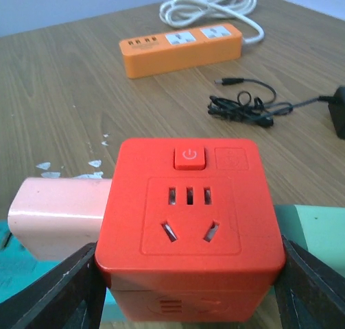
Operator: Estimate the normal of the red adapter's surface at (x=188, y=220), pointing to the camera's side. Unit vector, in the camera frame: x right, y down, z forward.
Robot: (-0.02, -0.67, -0.75)
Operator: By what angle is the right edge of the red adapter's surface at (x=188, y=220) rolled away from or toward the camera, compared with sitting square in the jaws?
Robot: 2 degrees away from the camera
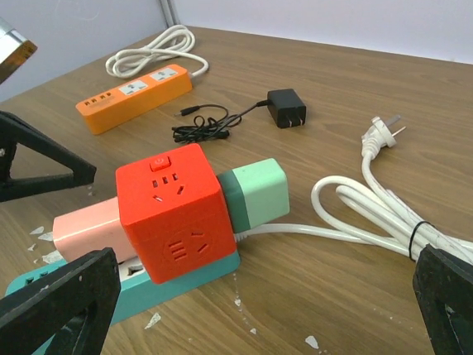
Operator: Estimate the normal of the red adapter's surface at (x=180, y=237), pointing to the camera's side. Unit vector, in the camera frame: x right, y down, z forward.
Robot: (0.36, 0.52, -0.78)
